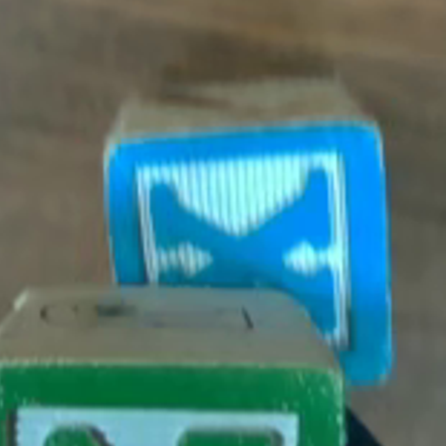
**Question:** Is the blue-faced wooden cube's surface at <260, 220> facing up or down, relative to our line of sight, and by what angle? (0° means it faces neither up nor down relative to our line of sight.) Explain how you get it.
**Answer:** Normal (right, down, forward): [0.04, 0.27, -0.96]
Result: Down by 16 deg

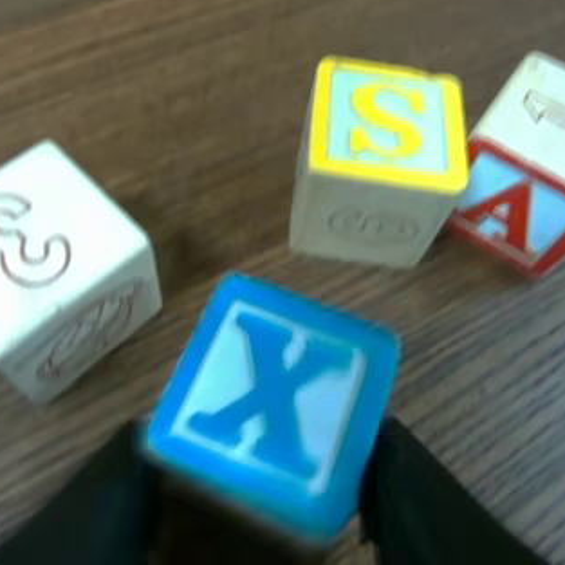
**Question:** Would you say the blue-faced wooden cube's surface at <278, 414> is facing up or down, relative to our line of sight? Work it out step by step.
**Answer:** Normal (right, down, forward): [0.04, -0.42, -0.91]
Result: Up

